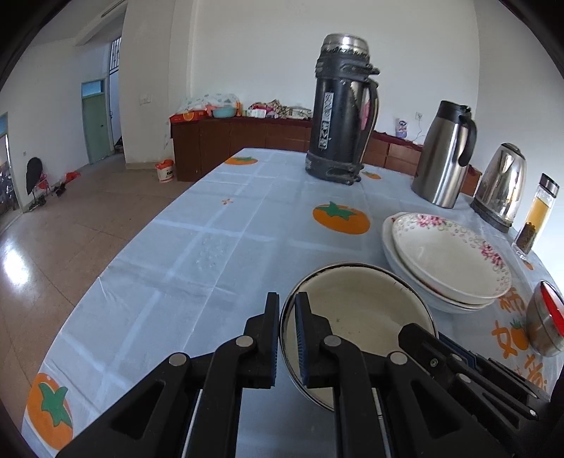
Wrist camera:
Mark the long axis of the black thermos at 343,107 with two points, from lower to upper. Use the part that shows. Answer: 334,182 and 347,34
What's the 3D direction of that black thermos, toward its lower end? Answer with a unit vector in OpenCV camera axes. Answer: x=-0.03, y=0.83, z=0.56
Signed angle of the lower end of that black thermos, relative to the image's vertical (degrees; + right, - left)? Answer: -5
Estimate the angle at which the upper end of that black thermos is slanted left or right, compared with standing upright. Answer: Left by 2°.
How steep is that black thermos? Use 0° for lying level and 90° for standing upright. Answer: 88°.
